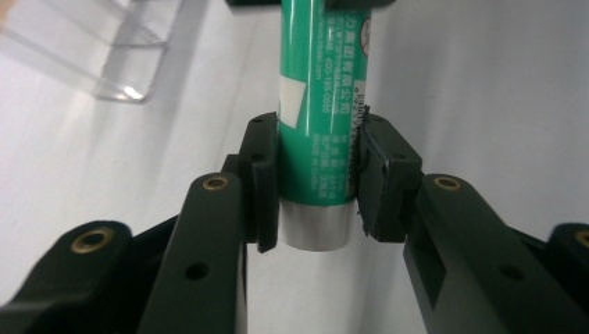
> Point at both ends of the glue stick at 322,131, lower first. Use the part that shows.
314,250 and 331,0
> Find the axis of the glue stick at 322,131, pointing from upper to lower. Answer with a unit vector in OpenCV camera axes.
[-0.04, 0.96, 0.27]
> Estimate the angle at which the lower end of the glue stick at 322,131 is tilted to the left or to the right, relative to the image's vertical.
4° left
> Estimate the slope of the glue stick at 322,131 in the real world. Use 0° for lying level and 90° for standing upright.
29°
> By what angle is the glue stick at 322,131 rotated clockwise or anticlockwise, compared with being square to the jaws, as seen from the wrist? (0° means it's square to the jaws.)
3° clockwise
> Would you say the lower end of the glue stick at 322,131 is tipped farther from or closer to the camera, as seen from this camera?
Farther
